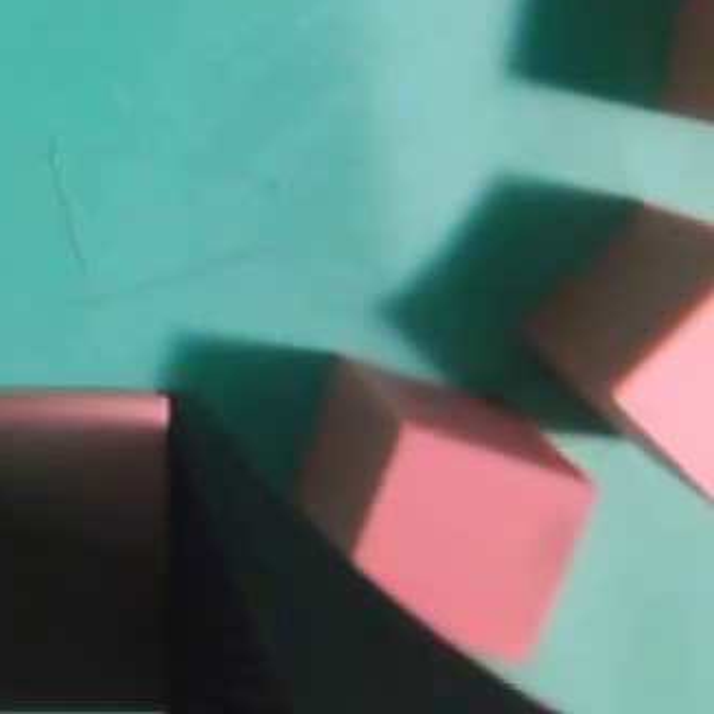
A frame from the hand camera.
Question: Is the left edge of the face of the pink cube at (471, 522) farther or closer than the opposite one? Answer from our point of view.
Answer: Closer.

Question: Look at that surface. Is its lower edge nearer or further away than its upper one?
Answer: Further away.

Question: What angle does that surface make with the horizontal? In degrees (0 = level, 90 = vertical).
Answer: 9 deg.

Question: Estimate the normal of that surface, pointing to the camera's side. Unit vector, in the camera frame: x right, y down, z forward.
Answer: x=0.14, y=0.40, z=-0.91

